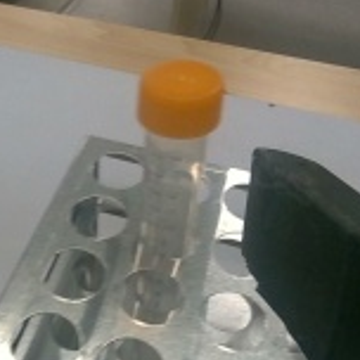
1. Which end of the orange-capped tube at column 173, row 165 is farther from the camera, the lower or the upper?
the lower end
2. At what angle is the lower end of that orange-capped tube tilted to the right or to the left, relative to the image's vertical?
4° to the left
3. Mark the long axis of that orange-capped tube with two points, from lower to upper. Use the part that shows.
column 165, row 269 and column 180, row 60
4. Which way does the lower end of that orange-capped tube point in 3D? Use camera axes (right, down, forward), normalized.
x=-0.06, y=0.74, z=0.68
